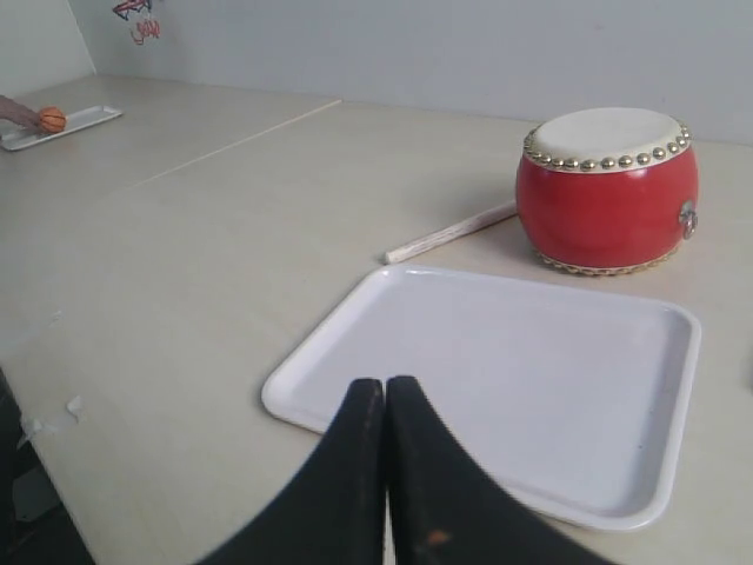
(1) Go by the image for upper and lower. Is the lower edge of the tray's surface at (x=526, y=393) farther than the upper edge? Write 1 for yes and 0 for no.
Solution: 0
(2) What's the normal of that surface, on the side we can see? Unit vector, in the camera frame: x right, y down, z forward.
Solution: x=-0.17, y=-0.82, z=-0.54
